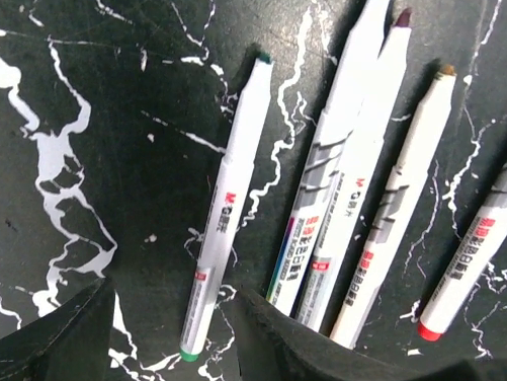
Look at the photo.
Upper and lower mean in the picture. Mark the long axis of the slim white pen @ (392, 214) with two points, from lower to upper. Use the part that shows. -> (342, 345) and (449, 65)
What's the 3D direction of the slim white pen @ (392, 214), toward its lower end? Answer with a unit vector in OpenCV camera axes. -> [-0.09, 0.85, 0.52]
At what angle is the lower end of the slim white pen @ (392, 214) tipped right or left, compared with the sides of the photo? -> left by 21°
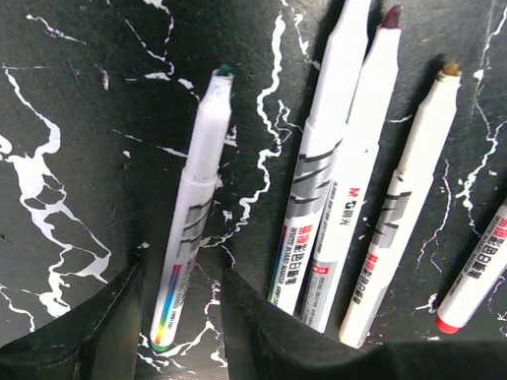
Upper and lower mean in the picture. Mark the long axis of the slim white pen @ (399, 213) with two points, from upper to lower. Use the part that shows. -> (455, 64) and (348, 345)
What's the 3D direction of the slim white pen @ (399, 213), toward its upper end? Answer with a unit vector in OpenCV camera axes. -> [0.03, -0.78, -0.62]
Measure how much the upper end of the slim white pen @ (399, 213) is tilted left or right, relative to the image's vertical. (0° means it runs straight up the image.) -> right by 21°
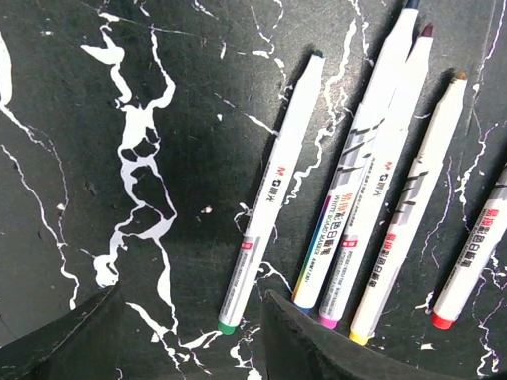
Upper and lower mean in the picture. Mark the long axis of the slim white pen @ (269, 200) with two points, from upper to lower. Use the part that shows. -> (319, 52) and (224, 333)
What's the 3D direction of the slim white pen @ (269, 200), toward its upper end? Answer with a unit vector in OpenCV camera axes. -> [0.27, -0.89, -0.37]
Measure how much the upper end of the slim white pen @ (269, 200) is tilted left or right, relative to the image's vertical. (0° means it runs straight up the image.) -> right by 19°
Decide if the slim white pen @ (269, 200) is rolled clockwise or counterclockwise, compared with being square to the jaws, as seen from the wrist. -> clockwise
